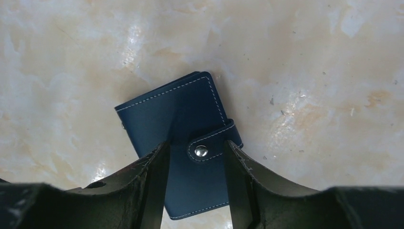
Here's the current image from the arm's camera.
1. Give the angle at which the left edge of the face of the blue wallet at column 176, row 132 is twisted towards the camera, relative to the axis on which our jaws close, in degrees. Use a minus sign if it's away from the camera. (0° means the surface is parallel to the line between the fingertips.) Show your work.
Normal (right, down, forward): (-0.10, 0.24, -0.97)
Line between the fingertips: (1.00, 0.01, 0.01)
Result: -6
